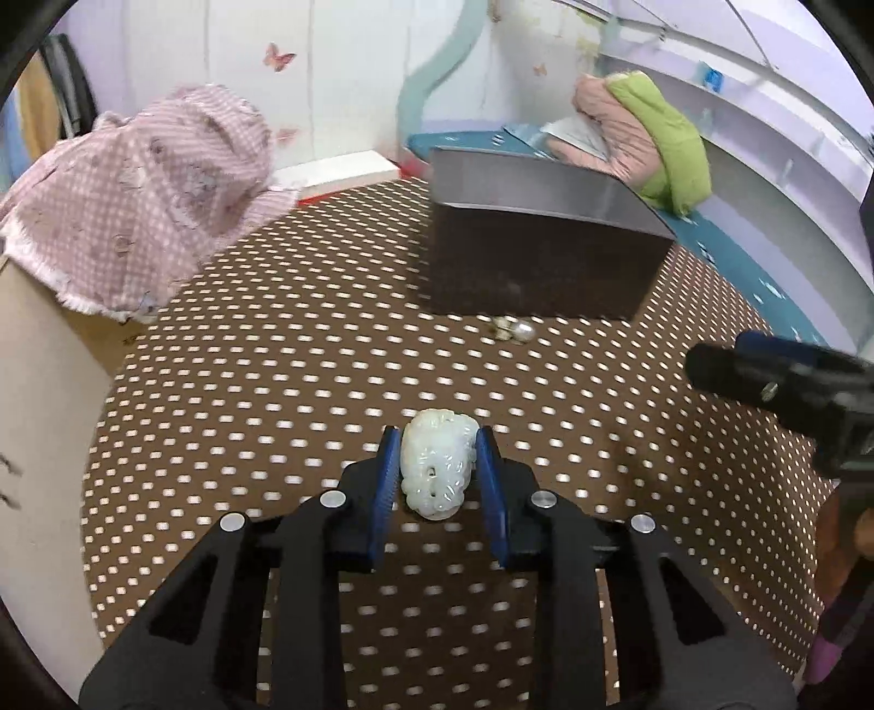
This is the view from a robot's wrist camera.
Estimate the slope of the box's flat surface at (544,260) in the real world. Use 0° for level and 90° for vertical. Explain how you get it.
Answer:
Normal (right, down, forward): x=0.05, y=0.77, z=-0.64
Up: x=0.06, y=-0.63, z=-0.78
Result: 89°
